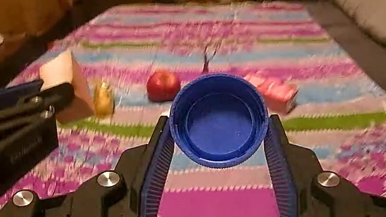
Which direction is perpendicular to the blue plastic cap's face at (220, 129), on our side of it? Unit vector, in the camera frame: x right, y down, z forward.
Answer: [-0.22, -0.36, -0.91]
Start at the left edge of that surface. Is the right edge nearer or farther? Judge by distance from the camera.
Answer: nearer
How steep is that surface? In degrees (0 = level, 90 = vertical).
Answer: 35°
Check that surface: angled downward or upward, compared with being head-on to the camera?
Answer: up
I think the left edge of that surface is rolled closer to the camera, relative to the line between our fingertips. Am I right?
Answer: no
